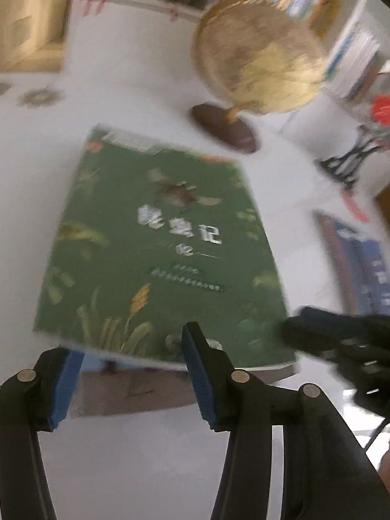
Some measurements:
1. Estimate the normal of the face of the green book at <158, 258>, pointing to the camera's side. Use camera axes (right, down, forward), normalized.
[0.41, -0.54, -0.74]
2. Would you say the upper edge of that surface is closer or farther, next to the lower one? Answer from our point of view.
farther
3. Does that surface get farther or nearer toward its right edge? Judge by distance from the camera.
farther
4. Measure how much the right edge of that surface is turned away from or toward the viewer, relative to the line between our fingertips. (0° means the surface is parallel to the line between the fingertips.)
away by 11 deg
